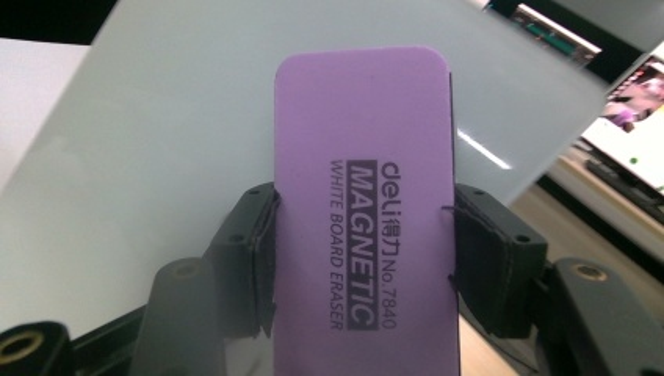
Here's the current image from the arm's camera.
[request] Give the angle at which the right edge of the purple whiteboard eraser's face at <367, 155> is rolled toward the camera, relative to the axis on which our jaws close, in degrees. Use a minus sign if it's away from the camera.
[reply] 7
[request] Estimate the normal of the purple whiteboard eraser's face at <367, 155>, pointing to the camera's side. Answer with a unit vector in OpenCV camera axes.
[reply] (-0.11, -0.12, -0.99)
